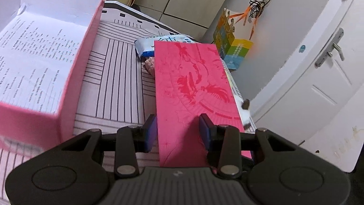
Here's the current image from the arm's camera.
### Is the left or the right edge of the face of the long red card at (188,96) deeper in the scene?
the right edge

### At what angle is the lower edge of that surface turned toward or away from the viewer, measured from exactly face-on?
35 degrees toward the viewer

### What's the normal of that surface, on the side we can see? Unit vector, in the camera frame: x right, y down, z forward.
(0.17, -0.53, -0.83)

